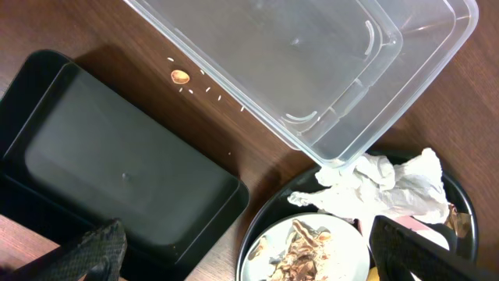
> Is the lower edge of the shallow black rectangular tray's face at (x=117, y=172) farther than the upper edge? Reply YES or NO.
YES
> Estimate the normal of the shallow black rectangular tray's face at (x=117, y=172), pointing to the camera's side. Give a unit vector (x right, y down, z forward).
[0.10, 0.24, -0.97]
